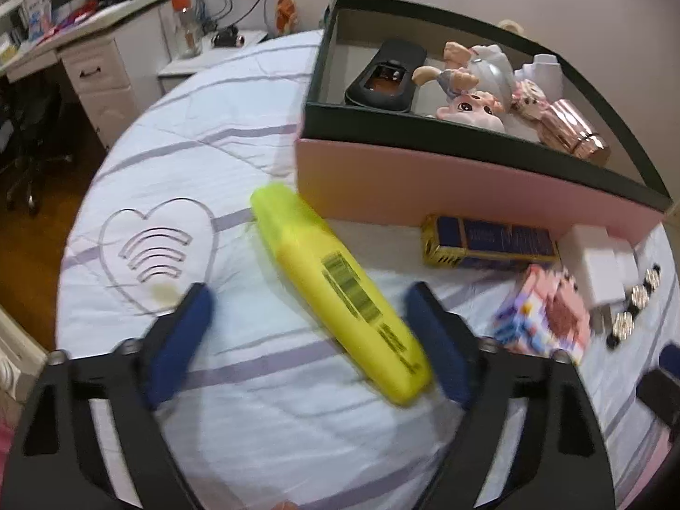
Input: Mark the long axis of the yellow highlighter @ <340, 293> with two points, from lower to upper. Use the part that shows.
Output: <421, 396> and <260, 186>
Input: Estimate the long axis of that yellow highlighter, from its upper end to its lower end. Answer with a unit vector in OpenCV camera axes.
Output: [0.60, 0.75, -0.26]
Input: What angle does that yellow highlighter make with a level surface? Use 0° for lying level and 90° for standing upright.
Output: 3 degrees
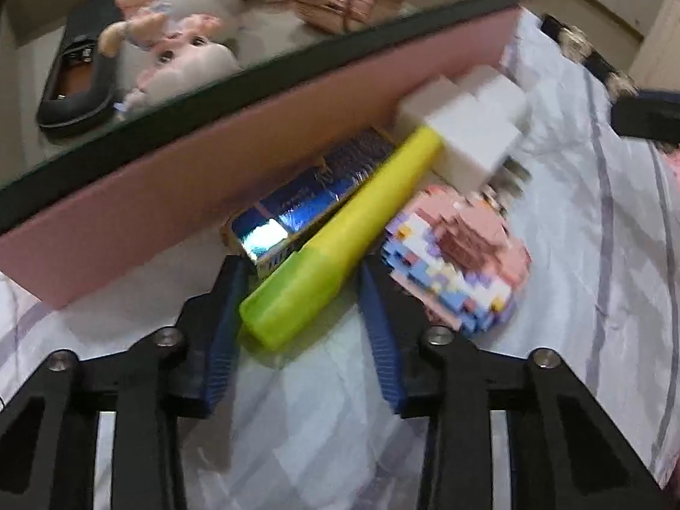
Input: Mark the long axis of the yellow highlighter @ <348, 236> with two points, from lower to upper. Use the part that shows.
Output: <254, 336> and <436, 131>
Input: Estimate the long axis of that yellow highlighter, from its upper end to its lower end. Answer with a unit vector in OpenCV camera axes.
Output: [-0.60, 0.68, -0.41]
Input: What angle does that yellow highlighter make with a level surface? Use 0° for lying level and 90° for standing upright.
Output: 1 degree
